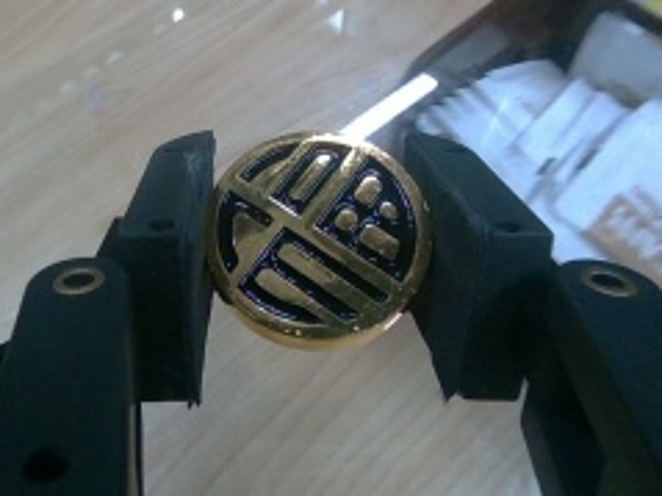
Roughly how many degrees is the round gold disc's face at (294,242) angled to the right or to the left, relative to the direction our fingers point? 5° left.
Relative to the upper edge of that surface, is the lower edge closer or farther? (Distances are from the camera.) Closer.
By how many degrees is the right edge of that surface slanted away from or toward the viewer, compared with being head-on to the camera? 0°.
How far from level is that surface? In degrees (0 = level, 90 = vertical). 5°.
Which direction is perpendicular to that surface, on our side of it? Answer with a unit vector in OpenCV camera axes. [0.05, -0.34, -0.94]
